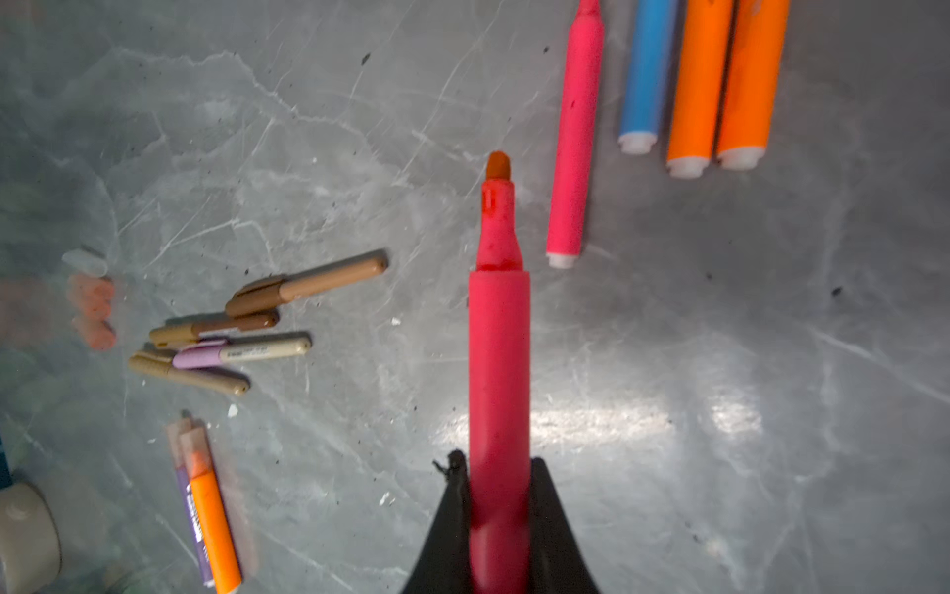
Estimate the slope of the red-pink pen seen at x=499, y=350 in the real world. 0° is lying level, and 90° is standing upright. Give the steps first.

Ends: lower x=504, y=593; upper x=496, y=152
Axis, upper to lower (right, down, forward): x=0.02, y=1.00, z=0.03
Up: x=-0.39, y=0.14, z=-0.91
Result: 6°

